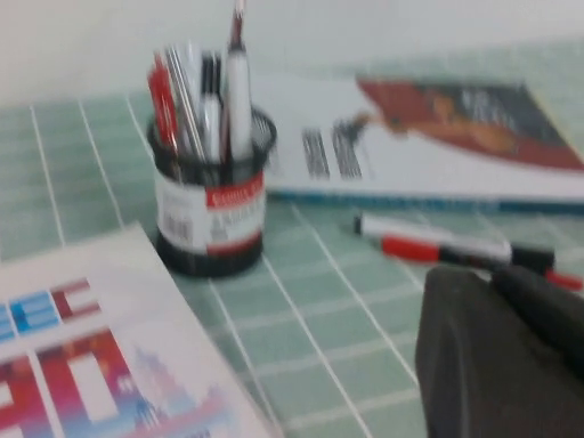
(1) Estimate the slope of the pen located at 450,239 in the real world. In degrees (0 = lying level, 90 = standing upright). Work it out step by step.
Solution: Ends: right 555,262; left 354,219
Axis, left to right (right, down, forward): x=0.96, y=0.21, z=-0.21
Up: x=0.05, y=-0.79, z=-0.61
Result: 1°
